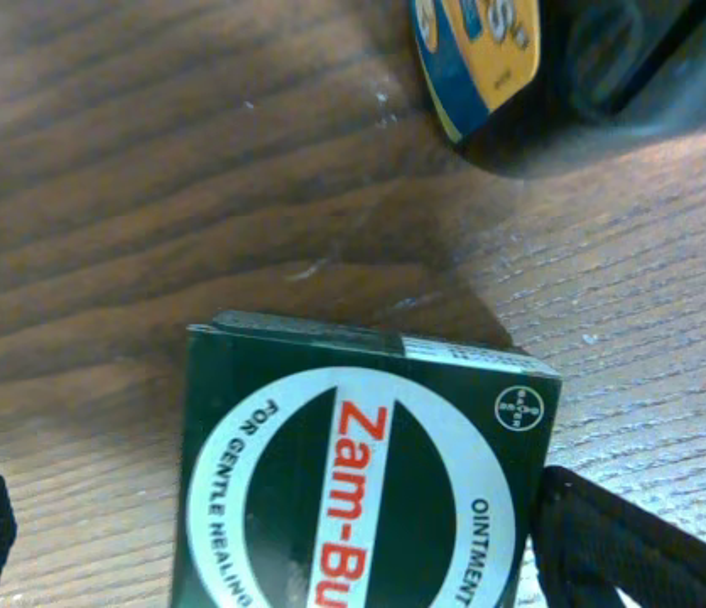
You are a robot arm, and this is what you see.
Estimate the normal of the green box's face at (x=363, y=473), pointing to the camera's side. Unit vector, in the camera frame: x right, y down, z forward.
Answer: (0.04, 0.09, -1.00)
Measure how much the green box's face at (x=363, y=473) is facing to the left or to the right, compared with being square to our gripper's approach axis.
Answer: 8° to the left
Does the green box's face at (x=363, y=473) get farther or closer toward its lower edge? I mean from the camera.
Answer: farther
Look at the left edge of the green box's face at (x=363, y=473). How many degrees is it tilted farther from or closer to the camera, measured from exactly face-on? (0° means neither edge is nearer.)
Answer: 3° closer to the camera
